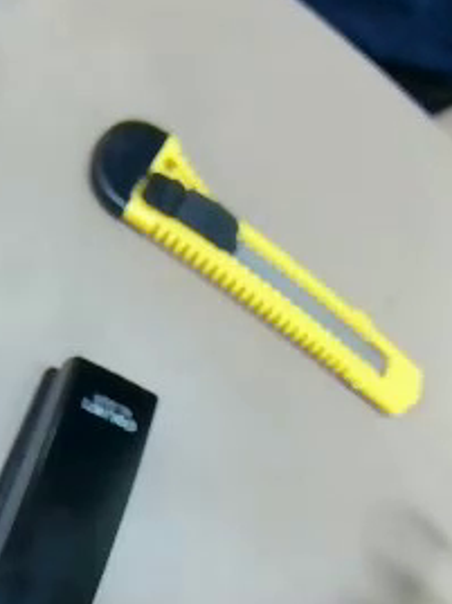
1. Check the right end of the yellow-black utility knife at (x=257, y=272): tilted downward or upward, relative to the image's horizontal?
down
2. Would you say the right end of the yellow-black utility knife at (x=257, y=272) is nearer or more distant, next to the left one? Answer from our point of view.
more distant
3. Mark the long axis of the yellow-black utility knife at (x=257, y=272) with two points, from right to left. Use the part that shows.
(x=413, y=405) and (x=92, y=151)
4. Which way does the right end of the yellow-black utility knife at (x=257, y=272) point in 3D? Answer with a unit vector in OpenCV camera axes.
x=0.77, y=0.57, z=0.29
